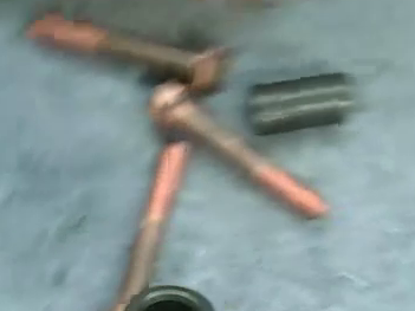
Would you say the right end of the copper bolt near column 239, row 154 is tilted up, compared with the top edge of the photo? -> No
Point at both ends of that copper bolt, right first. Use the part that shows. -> column 324, row 215 and column 153, row 92
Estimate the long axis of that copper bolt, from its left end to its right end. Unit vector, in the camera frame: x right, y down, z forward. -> [0.82, 0.57, -0.04]
